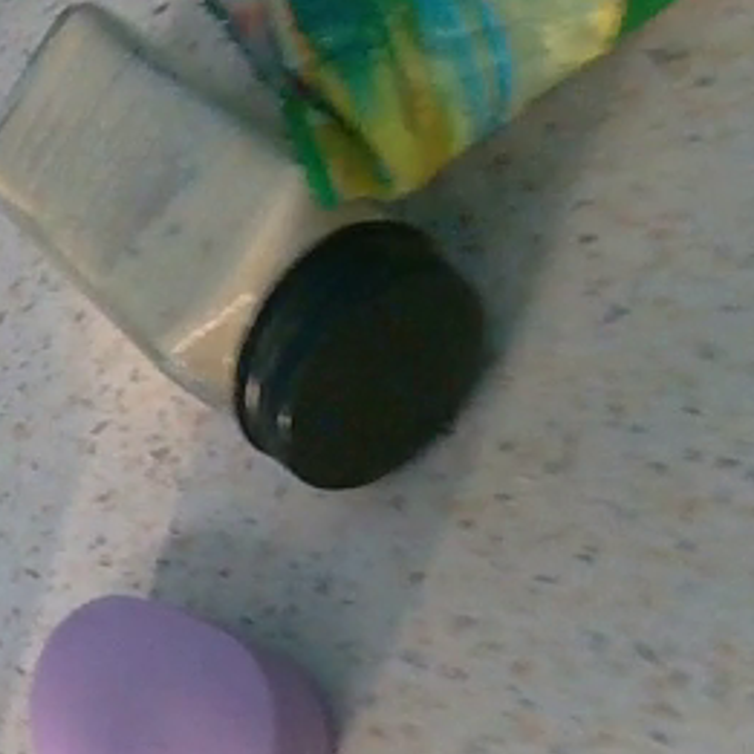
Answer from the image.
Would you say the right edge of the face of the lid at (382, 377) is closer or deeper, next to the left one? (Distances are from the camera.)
deeper
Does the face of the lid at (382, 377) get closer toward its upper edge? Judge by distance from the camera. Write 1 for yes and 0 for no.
1
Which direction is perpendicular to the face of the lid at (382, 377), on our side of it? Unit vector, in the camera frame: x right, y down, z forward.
[0.56, 0.48, -0.67]
